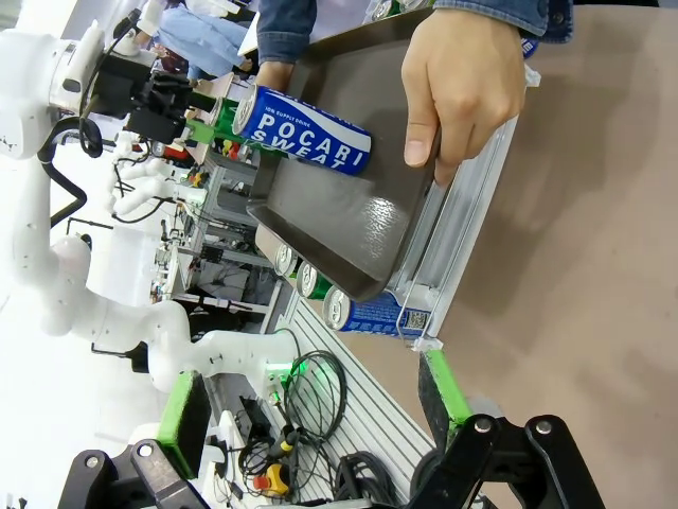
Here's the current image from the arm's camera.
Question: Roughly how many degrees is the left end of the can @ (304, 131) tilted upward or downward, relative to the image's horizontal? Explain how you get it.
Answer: Ends: left (238, 107); right (369, 157)
Result: 21 deg up

